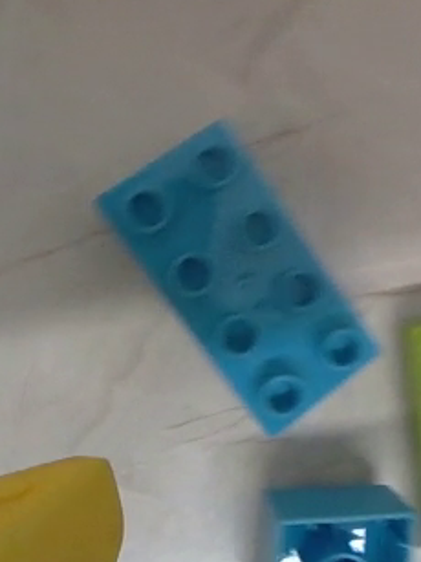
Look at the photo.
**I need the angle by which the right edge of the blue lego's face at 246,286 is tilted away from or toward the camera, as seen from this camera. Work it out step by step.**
Normal (right, down, forward): [0.06, 0.07, -1.00]
Result: 6 degrees away.

